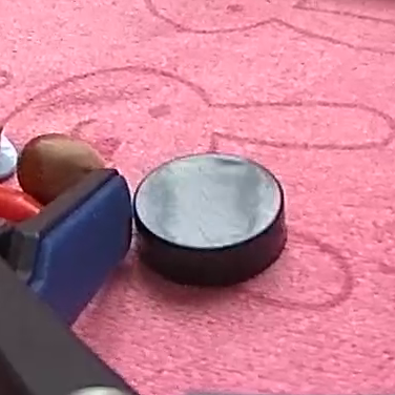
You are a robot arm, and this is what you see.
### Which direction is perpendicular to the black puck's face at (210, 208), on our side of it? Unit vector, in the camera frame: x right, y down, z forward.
[-0.04, -0.70, -0.71]

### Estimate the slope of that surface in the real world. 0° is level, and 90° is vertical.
4 degrees

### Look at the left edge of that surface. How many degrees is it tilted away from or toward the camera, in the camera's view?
away by 3 degrees

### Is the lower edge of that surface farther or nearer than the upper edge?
nearer

